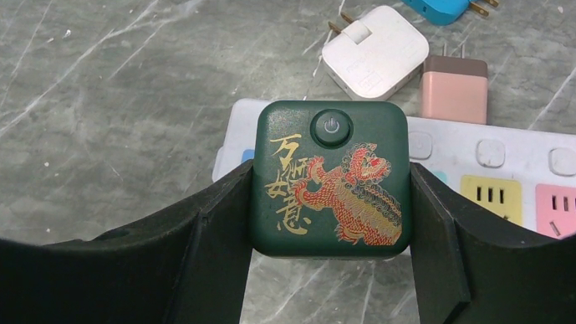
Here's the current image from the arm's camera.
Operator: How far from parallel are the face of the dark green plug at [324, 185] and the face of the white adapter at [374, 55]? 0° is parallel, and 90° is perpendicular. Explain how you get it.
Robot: Normal (right, down, forward): [-0.16, -0.16, -0.97]
Other normal: [-0.19, -0.25, -0.95]
Result: 6°
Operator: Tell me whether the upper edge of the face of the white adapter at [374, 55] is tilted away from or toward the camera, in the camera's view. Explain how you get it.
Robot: Normal (right, down, forward): [-0.19, -0.25, -0.95]
Result: away
